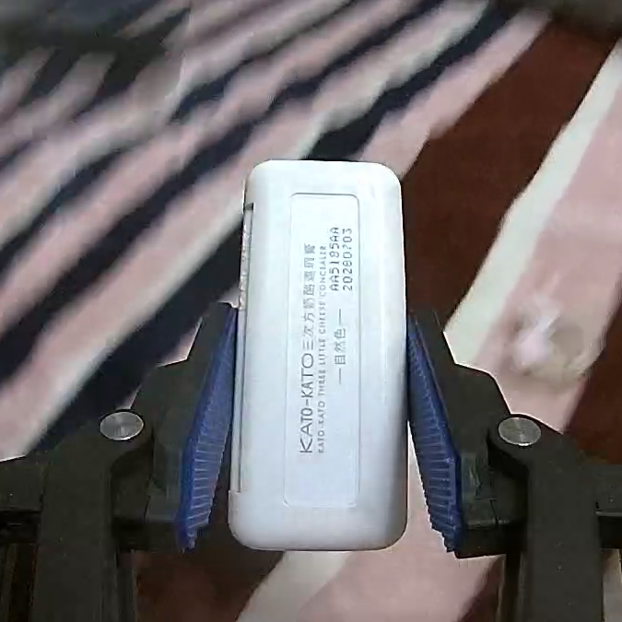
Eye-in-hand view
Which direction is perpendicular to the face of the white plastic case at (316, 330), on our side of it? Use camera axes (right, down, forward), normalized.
(0.00, -0.28, -0.96)

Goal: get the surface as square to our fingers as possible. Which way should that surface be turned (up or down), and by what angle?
Turn it down by 44°

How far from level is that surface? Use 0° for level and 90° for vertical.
17°

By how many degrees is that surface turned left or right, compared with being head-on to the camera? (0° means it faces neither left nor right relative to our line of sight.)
0°

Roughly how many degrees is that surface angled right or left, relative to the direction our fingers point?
Left by 1°

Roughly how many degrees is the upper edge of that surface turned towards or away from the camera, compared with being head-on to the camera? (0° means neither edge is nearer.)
Away from the camera by 14°

